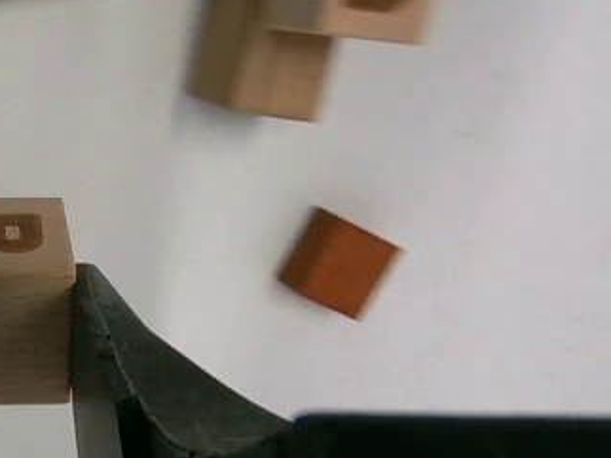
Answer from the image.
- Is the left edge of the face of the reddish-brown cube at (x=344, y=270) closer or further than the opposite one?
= Closer
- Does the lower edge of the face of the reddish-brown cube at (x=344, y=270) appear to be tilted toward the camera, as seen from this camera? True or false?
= False
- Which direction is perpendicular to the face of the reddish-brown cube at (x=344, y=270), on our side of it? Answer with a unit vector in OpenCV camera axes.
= [0.48, 0.35, -0.81]
